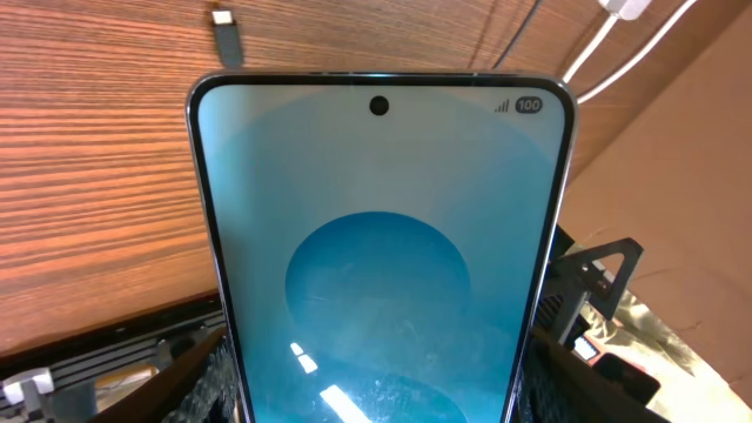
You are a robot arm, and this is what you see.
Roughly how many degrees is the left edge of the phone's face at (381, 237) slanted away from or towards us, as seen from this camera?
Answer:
Away by 1°
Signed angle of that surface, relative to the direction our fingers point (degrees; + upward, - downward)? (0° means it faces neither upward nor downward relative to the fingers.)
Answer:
3
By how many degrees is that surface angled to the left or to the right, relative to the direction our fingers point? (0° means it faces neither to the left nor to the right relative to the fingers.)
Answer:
Left by 1°
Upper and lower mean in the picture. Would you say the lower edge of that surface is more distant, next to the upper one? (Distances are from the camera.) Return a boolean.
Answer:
True
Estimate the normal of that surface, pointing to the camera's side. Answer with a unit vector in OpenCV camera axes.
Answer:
(-0.03, 0.40, -0.92)
